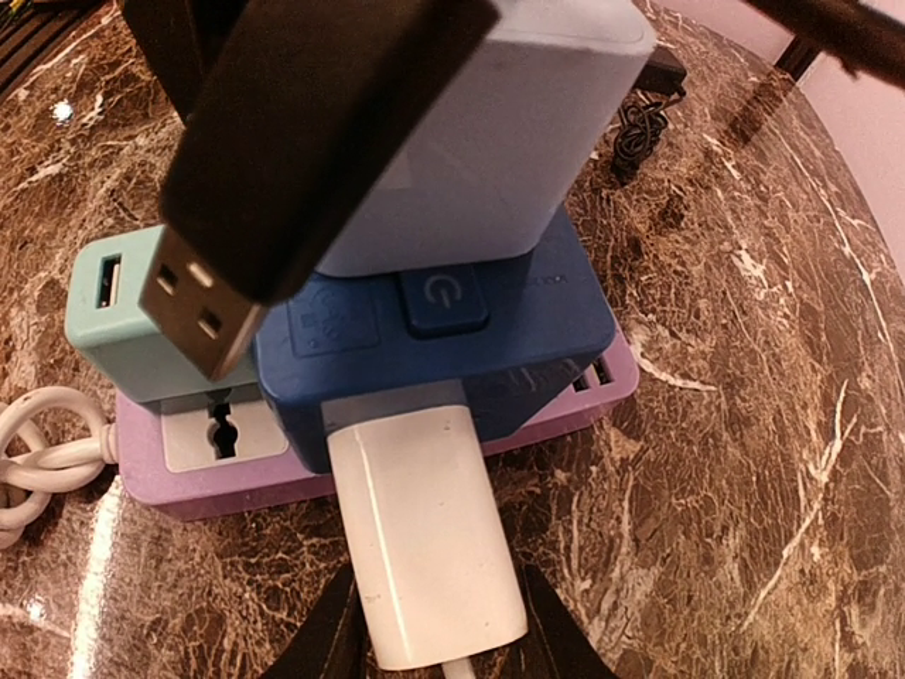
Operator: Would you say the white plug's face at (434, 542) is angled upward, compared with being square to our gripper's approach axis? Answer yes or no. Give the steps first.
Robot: Normal (right, down, forward): x=0.19, y=-0.32, z=-0.93
Fingers: x=-0.02, y=-0.43, z=0.90
Result: Yes.
